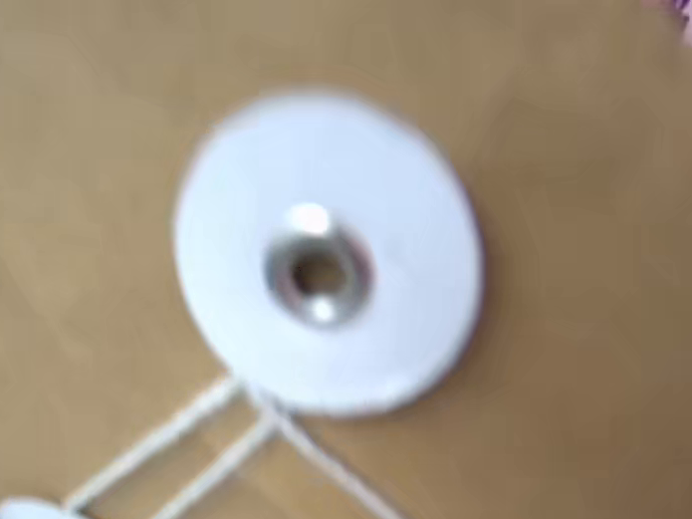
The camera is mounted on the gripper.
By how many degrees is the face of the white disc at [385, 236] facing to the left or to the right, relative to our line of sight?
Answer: left by 9 degrees
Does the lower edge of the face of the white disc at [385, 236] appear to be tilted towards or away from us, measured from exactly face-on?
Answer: away
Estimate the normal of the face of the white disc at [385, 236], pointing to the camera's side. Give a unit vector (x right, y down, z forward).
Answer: [-0.19, 0.32, -0.93]
